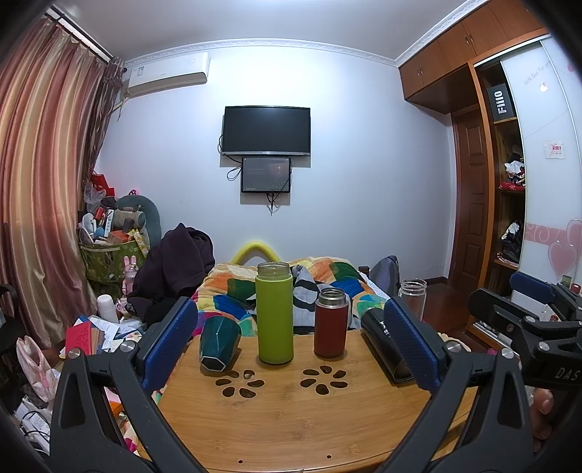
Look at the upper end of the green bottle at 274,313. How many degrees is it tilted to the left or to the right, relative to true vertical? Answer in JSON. {"direction": "right", "degrees": 3}
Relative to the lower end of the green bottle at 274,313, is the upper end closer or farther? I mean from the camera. Closer
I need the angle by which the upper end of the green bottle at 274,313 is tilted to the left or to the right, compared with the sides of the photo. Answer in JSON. {"direction": "right", "degrees": 1}
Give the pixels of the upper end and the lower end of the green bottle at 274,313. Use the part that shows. 275,262 and 273,364
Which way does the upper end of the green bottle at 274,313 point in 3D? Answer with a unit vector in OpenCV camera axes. (0.04, -1.00, -0.07)
